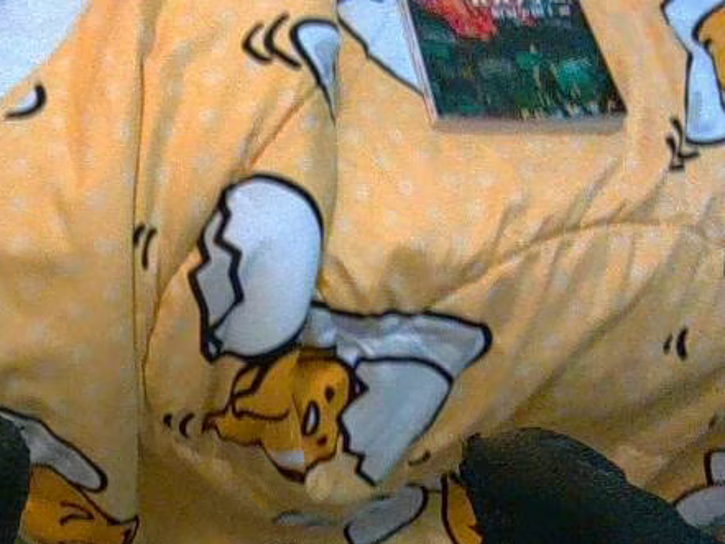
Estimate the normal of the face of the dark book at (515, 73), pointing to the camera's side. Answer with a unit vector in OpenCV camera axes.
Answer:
x=0.25, y=-0.54, z=-0.80
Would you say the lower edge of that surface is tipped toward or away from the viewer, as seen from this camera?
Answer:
Toward the viewer.
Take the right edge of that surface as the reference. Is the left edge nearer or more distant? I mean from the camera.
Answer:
Nearer.
